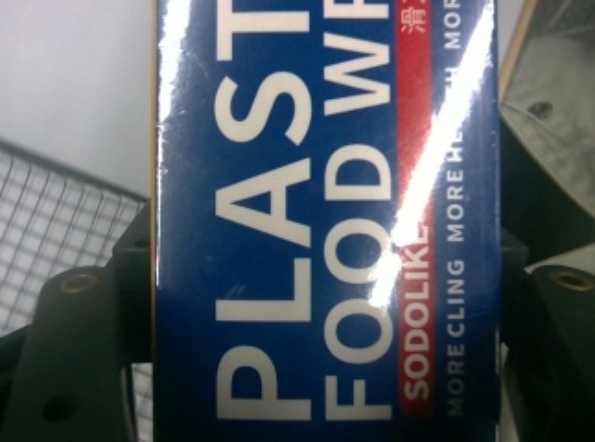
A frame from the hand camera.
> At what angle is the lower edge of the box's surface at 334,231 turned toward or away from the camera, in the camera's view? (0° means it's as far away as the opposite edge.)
0°.
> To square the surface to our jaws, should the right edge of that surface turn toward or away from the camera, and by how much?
Turn it away from the camera by 3°.
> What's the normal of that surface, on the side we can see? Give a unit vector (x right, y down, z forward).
(-0.01, -0.03, -1.00)
